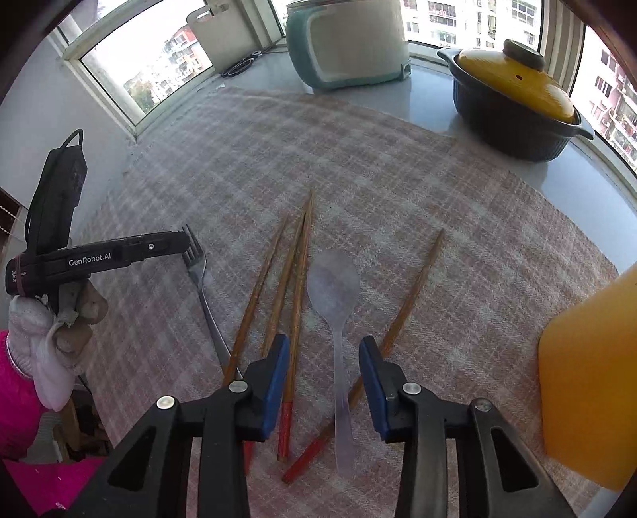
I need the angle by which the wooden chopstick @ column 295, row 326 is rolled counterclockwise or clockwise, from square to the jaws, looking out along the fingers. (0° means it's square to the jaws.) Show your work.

Ends: upper column 311, row 190; lower column 283, row 461
Axis, lower to upper (right, down, forward): [0.09, -0.91, 0.39]
Fingers: [0.01, -0.18, 0.98]
Result: 6 degrees clockwise

